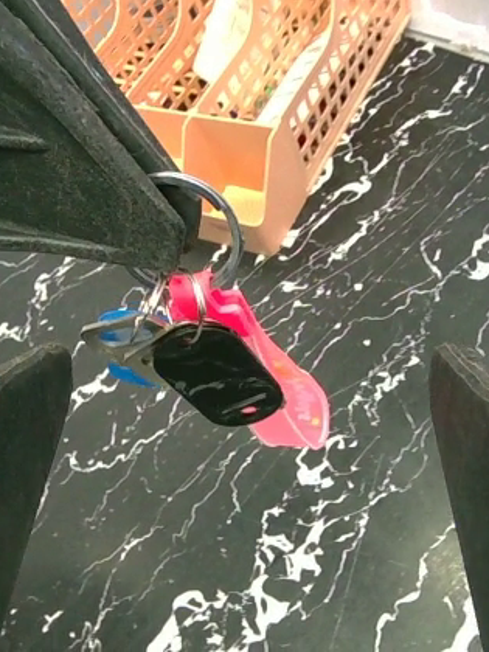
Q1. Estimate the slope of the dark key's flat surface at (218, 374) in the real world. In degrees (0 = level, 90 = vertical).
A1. 72 degrees

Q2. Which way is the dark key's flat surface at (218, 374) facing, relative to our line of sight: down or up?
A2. down

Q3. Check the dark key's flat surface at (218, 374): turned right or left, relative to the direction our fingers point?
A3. right

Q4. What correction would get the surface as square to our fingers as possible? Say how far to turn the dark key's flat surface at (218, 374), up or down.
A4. turn it down by 17 degrees

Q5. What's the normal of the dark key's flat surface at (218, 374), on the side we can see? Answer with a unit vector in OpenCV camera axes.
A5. (0.13, 0.60, -0.79)

